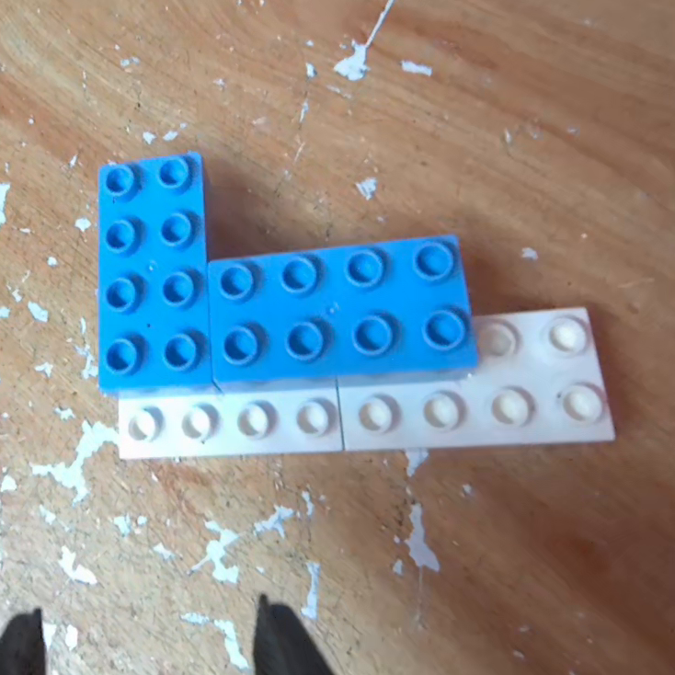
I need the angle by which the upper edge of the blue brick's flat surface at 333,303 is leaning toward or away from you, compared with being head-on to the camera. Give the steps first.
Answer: Normal (right, down, forward): (0.02, -0.20, -0.98)
Result: 14 deg away
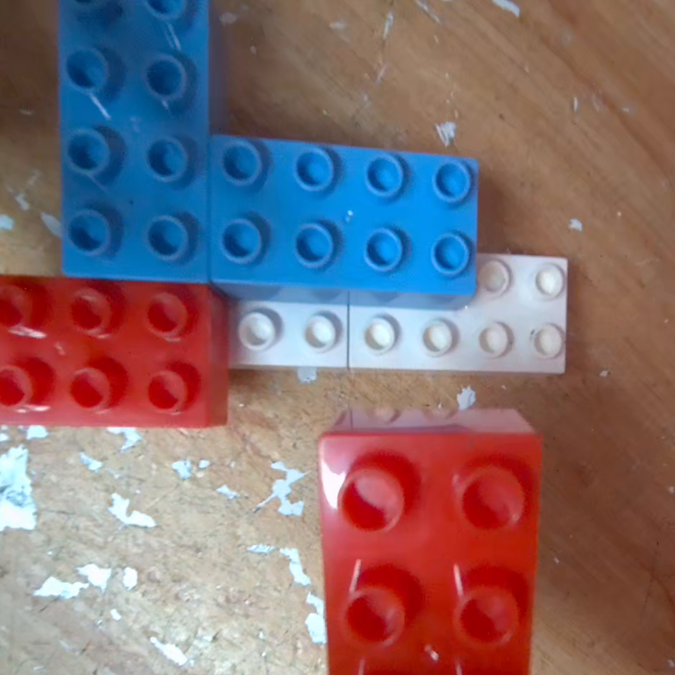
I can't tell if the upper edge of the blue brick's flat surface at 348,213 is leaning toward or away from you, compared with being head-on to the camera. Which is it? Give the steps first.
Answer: Normal (right, down, forward): (-0.02, -0.11, -0.99)
Result: away
